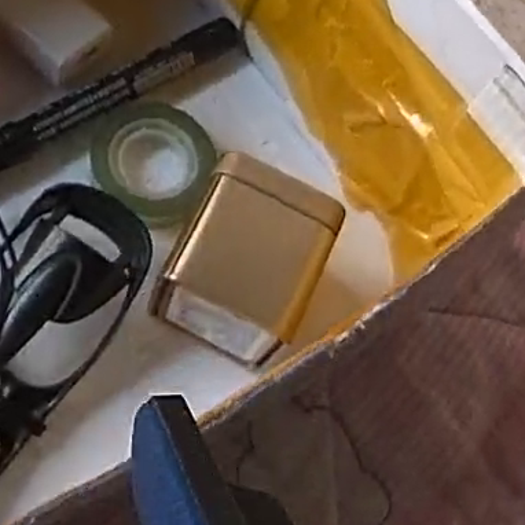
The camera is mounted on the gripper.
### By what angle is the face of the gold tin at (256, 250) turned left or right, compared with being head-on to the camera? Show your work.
Normal (right, down, forward): [0.22, -0.25, -0.94]
Result: right by 13 degrees

